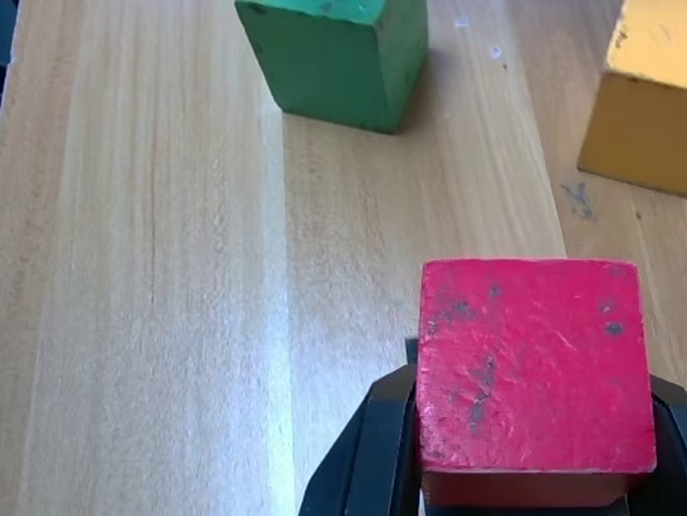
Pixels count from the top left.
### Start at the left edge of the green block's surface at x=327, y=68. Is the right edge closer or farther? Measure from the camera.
closer

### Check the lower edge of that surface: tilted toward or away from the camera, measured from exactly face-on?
away from the camera

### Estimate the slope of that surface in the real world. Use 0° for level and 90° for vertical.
88 degrees

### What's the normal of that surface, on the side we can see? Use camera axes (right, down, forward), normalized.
x=-0.34, y=0.82, z=-0.47

